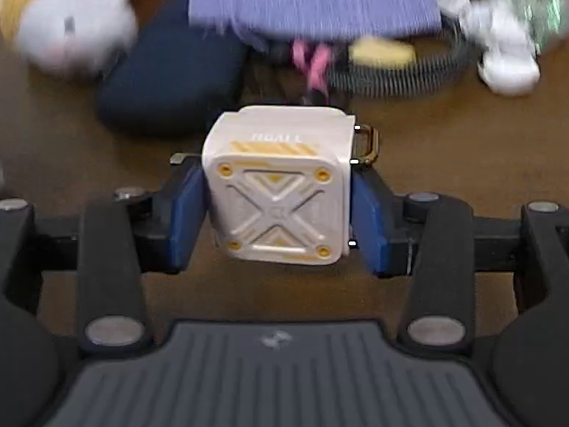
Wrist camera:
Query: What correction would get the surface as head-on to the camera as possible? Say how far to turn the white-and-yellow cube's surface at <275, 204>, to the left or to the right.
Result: Turn it 13° right.
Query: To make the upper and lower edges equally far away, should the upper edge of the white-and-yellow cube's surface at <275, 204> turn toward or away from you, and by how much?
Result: Turn it 39° away from me.
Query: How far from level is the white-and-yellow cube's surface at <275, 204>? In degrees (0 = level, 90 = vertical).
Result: 80°.
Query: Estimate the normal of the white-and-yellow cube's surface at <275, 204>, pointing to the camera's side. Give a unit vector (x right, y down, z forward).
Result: (-0.16, 0.63, -0.76)
